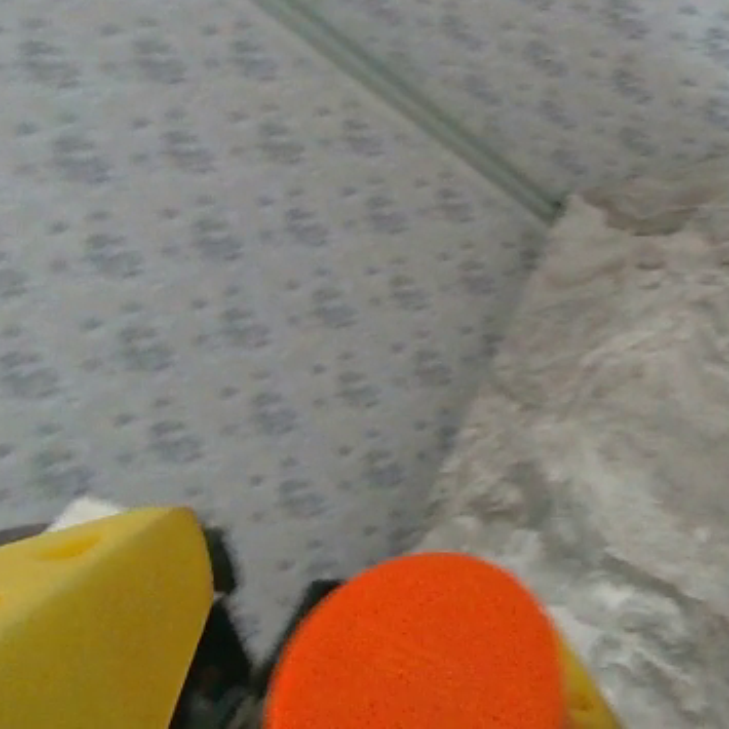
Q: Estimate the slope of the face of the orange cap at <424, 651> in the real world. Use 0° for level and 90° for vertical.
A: 45°
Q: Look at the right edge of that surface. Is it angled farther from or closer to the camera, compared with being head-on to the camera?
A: closer
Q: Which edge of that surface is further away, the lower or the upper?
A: upper
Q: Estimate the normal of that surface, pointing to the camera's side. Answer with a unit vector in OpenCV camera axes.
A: [-0.23, -0.48, -0.85]
